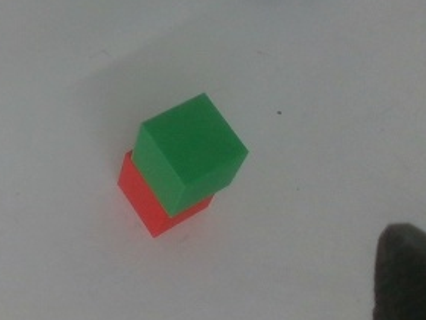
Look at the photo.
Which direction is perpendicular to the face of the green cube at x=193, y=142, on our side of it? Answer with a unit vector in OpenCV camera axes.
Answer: (0.19, -0.40, -0.90)
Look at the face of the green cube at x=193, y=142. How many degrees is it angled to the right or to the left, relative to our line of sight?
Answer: 10° right.
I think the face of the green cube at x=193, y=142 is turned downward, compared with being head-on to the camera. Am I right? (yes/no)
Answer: No.
